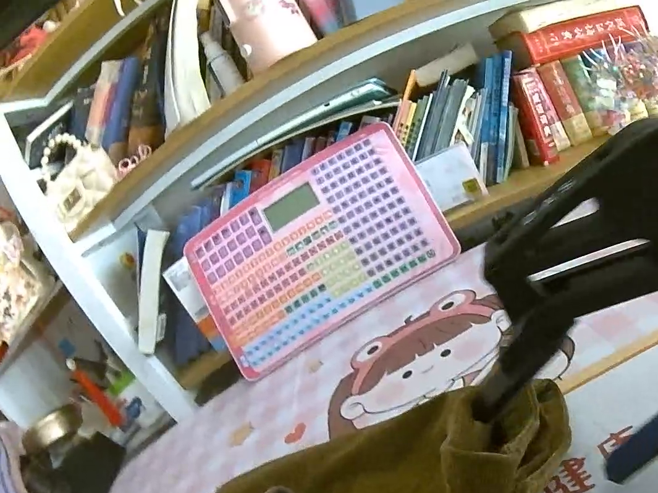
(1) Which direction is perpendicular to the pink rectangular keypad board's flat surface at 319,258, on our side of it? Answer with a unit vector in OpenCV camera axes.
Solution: (-0.21, -0.19, -0.96)
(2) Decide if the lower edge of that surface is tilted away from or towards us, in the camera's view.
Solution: towards us
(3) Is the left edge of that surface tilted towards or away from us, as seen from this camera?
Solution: away from us
